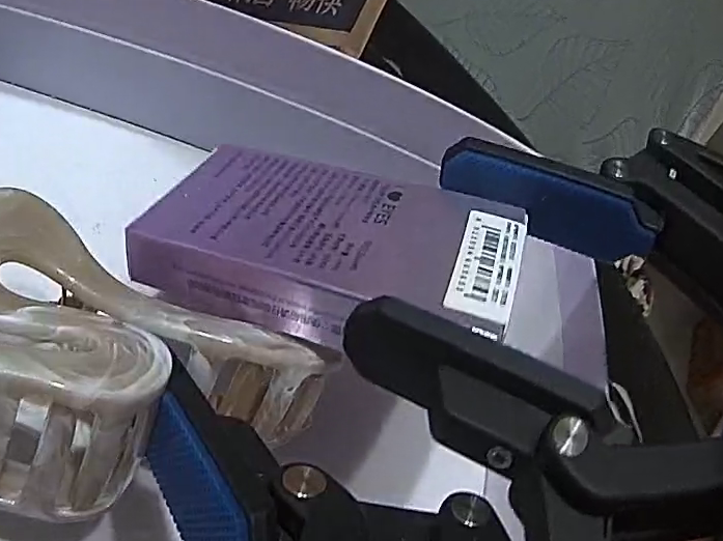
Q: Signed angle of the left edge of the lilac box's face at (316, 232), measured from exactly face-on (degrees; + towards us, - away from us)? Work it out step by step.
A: Normal (right, down, forward): x=0.08, y=-0.82, z=-0.57
Result: 3
